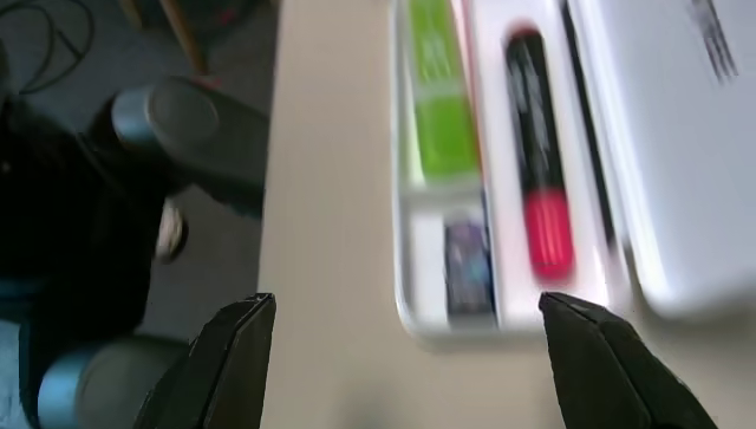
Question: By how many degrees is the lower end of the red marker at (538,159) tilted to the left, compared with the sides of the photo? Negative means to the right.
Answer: -8

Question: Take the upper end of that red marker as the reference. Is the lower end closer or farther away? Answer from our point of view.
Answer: closer

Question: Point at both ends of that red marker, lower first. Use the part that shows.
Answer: (554,280) and (520,27)

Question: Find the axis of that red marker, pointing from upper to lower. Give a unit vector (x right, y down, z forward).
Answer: x=0.00, y=0.89, z=-0.45

